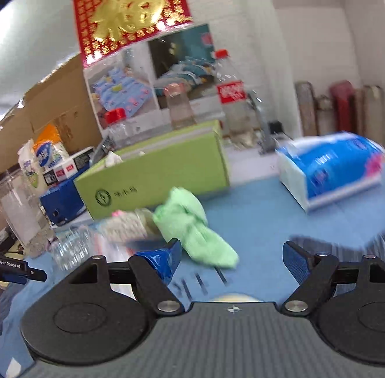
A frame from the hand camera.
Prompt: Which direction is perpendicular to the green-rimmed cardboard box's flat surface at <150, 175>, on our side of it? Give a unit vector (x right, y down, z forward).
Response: [-0.12, 0.44, -0.89]

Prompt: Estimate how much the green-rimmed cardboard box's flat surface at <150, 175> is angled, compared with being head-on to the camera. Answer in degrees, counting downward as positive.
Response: 24

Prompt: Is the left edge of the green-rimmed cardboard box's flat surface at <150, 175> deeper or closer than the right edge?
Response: Deeper

